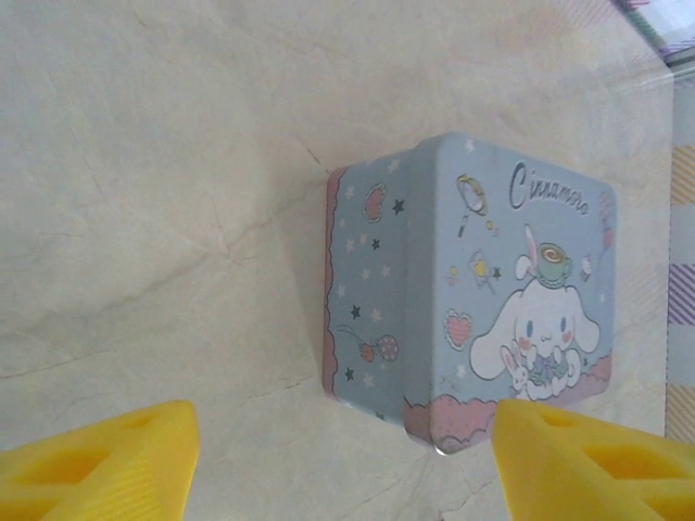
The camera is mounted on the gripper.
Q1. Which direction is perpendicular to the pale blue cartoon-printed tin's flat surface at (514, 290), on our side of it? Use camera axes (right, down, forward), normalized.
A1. [0.62, 0.01, -0.78]

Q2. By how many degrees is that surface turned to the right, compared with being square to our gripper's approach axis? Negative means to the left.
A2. 40

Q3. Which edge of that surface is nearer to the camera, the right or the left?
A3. Left

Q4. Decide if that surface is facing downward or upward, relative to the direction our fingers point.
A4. Up

